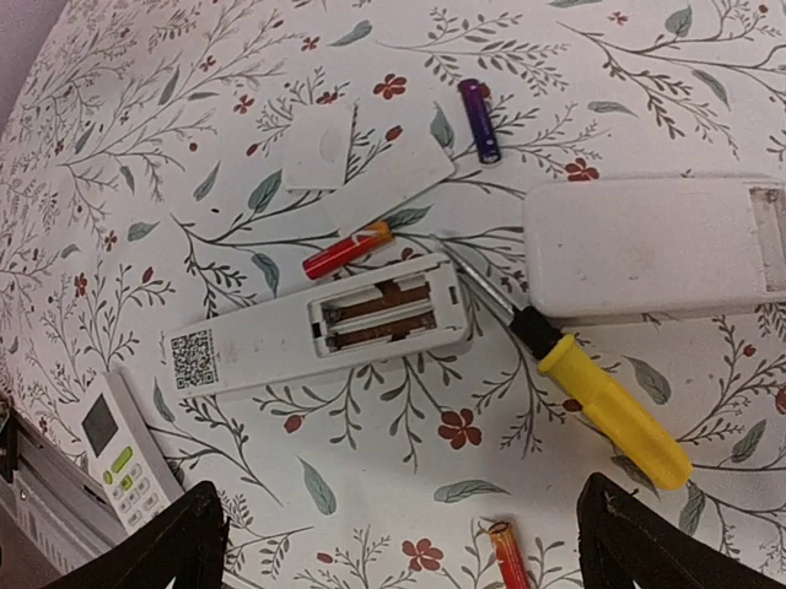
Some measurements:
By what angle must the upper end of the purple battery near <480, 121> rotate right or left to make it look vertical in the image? turn it 16 degrees right
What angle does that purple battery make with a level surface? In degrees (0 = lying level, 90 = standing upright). 3 degrees
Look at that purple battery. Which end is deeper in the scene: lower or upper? upper
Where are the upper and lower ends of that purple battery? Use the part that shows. <467, 79> and <491, 164>
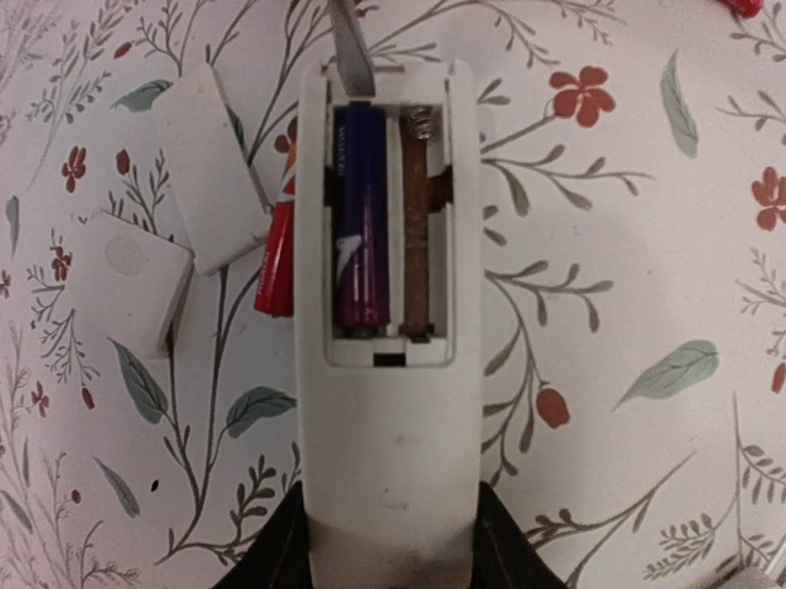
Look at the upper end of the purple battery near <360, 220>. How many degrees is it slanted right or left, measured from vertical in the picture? 1 degree left
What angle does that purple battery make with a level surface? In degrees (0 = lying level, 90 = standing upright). 0 degrees
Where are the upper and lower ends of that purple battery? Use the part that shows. <359, 104> and <362, 335>
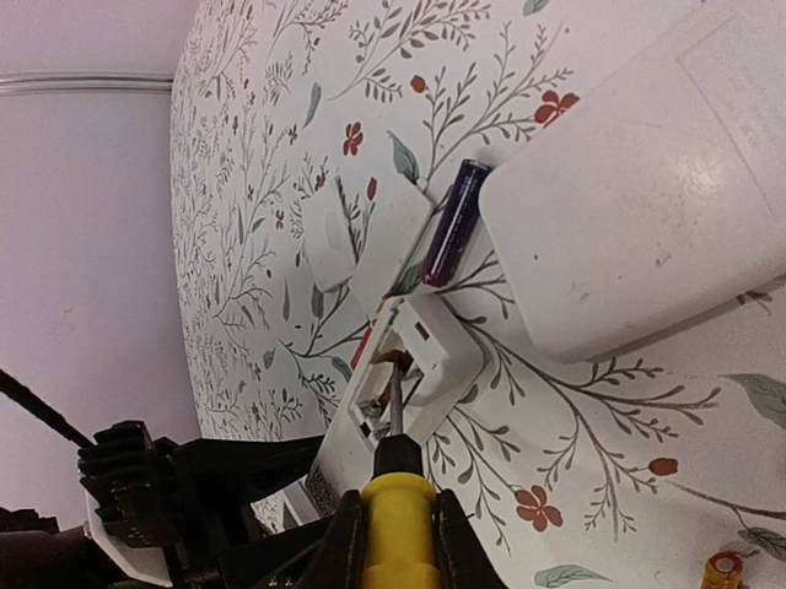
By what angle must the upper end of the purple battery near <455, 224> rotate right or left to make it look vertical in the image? turn it 20 degrees left
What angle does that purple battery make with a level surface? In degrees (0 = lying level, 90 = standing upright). 2 degrees
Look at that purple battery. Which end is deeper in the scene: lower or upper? lower
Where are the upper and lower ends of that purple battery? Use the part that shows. <477, 162> and <432, 286>
